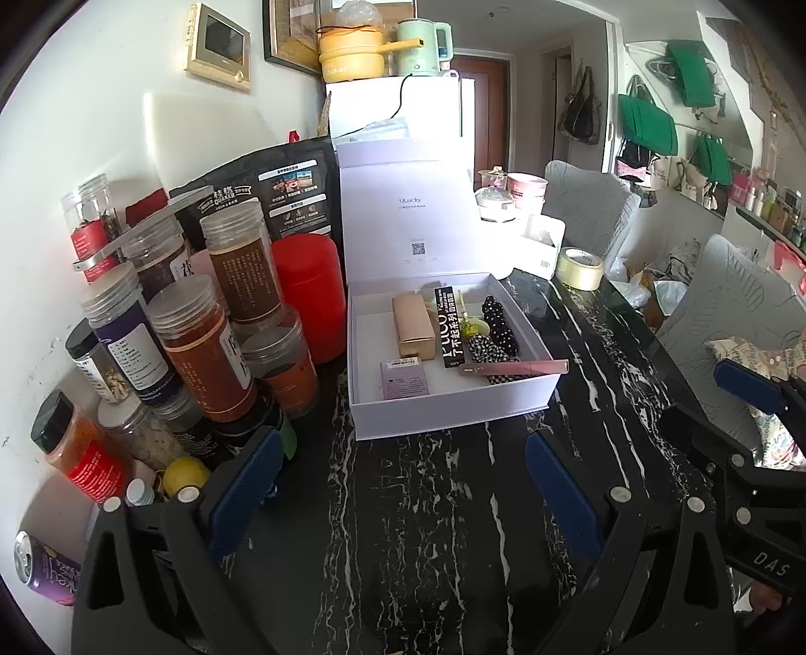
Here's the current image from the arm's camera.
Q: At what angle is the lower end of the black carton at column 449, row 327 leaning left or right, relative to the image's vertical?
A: 8 degrees right
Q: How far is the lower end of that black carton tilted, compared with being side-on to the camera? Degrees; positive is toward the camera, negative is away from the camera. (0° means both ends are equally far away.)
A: 35
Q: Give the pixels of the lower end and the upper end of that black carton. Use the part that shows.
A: column 454, row 367 and column 443, row 286
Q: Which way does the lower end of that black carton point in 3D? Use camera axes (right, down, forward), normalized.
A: x=0.04, y=0.82, z=-0.57
